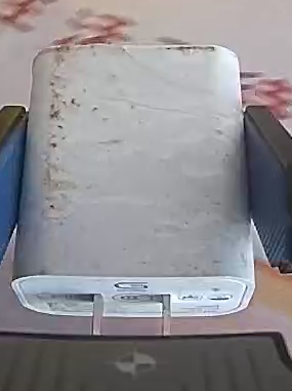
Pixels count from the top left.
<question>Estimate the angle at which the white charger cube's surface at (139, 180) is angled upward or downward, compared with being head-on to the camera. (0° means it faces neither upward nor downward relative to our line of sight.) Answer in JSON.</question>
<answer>{"direction": "up", "degrees": 24}</answer>
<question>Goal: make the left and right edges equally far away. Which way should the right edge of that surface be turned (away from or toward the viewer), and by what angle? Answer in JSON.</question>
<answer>{"turn": "toward", "degrees": 2}</answer>
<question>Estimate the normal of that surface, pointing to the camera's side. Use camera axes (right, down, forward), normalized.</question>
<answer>[0.03, -0.38, -0.92]</answer>
